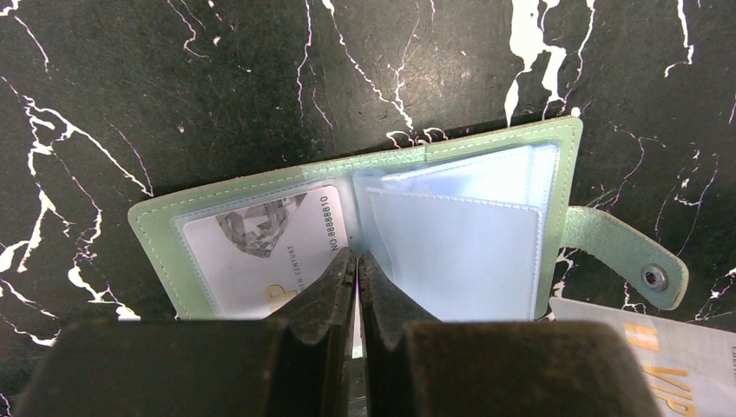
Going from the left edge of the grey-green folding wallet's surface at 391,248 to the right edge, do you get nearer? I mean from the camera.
no

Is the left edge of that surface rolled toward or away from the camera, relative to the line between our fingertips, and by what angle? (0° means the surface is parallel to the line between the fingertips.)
toward by 8 deg

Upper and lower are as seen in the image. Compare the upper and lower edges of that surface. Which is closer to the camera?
upper

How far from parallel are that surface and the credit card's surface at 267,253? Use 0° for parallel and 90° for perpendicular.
2 deg

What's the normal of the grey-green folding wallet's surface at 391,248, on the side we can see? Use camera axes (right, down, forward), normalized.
x=0.15, y=0.45, z=-0.88

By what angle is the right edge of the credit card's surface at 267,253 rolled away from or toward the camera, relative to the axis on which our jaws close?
away by 9 deg

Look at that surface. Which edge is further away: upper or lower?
lower

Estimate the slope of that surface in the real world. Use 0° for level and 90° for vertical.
5 deg

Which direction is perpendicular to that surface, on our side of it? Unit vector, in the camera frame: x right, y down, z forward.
x=0.18, y=0.43, z=-0.88

